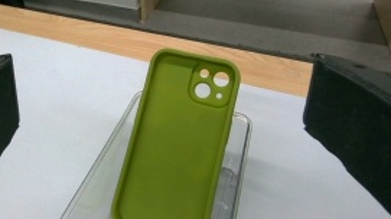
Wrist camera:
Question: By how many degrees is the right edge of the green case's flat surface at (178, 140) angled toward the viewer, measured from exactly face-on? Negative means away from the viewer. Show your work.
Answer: Normal (right, down, forward): x=-0.08, y=-0.09, z=-0.99
Result: 8

